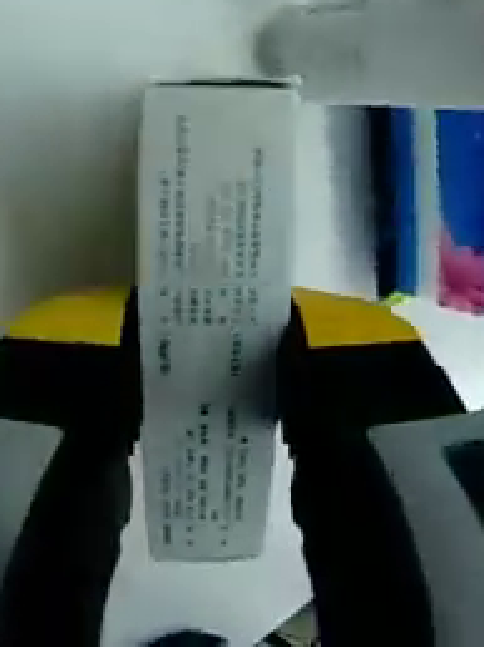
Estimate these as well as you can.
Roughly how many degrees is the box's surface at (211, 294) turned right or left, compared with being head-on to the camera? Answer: Right by 5 deg.
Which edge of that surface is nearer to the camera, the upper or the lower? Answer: Upper.
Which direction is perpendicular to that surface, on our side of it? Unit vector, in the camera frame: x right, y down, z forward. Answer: [0.13, 0.36, -0.92]
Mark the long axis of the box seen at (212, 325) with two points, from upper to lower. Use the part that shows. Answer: (221, 80) and (199, 561)
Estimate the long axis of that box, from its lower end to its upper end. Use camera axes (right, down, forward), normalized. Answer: [0.04, -0.93, -0.36]
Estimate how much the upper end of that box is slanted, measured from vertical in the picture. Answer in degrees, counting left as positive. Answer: -3
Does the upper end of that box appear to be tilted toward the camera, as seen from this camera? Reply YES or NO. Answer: YES
